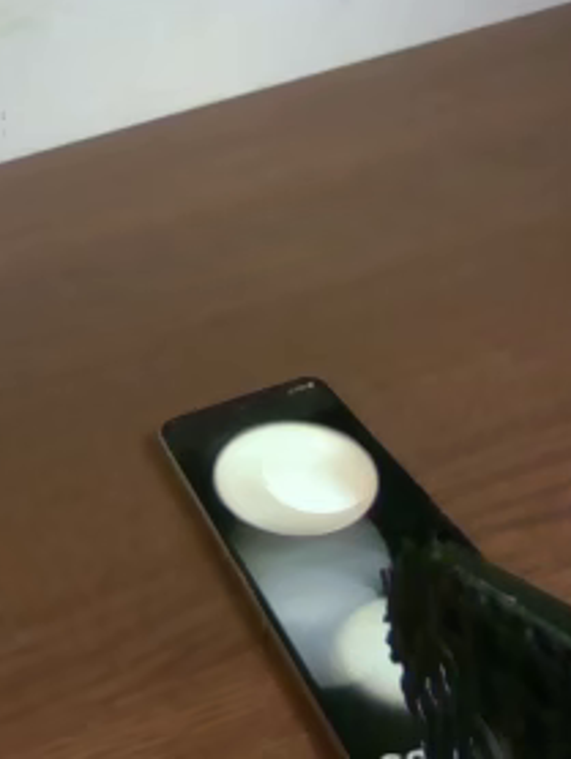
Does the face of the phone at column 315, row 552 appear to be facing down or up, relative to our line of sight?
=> Up.
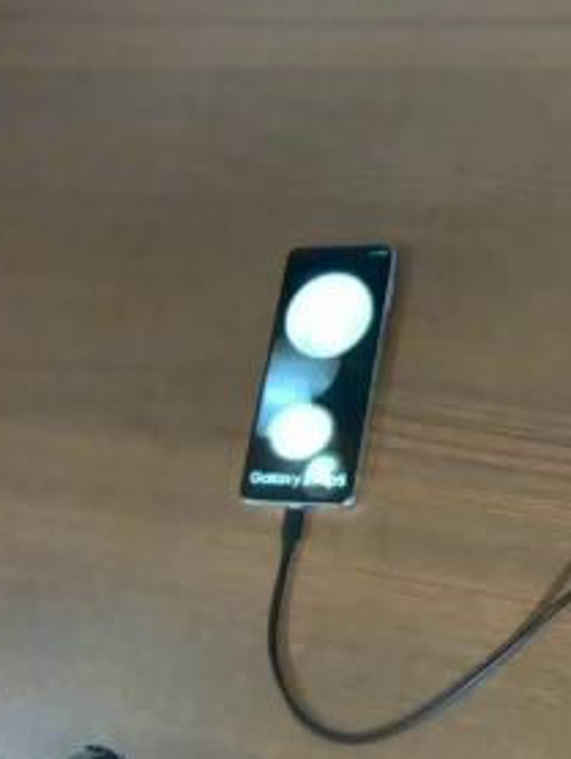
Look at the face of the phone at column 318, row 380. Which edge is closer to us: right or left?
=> Right.
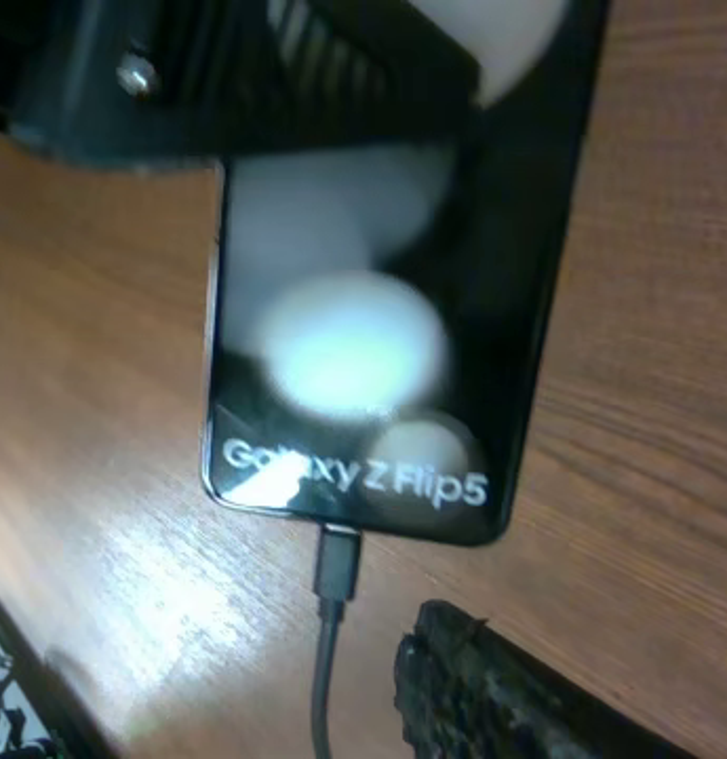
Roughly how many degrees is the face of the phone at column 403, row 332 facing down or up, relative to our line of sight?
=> Down by 7°.
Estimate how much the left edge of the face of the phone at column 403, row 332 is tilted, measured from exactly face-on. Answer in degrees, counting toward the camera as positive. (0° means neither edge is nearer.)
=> -2
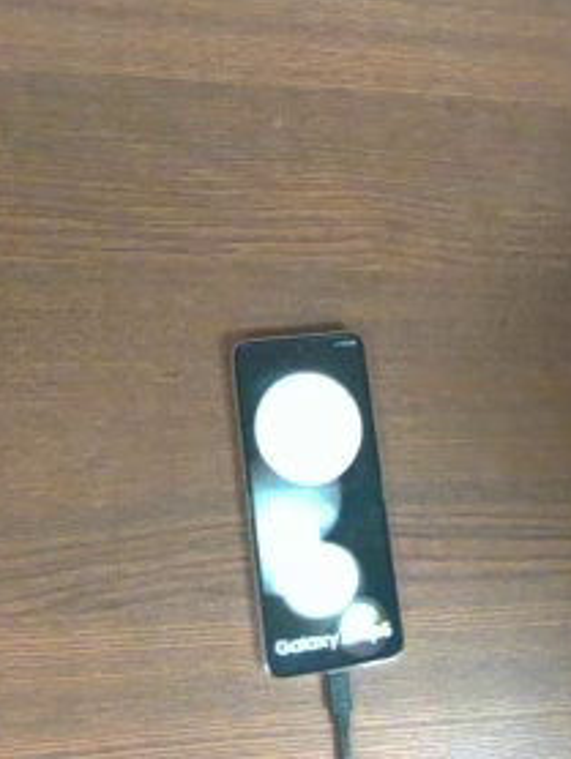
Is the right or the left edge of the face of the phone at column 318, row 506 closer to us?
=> Left.
